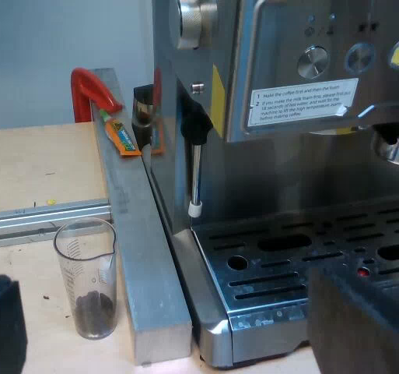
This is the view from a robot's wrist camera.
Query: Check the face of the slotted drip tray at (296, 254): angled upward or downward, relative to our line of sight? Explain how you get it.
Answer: Normal (right, down, forward): [0.05, -0.80, -0.60]
Result: up
